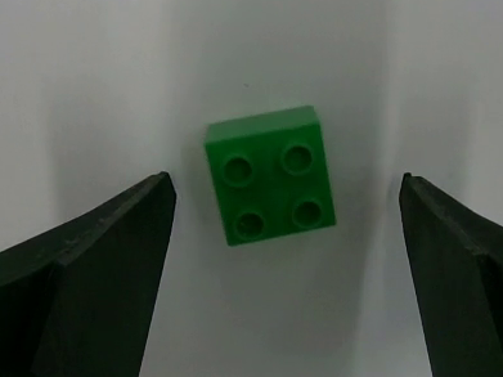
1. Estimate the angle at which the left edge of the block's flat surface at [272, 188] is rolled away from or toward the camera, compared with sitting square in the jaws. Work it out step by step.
Normal (right, down, forward): (0.01, 0.36, -0.93)
Line between the fingertips: (0.99, 0.00, -0.11)
Result: 6 deg toward the camera
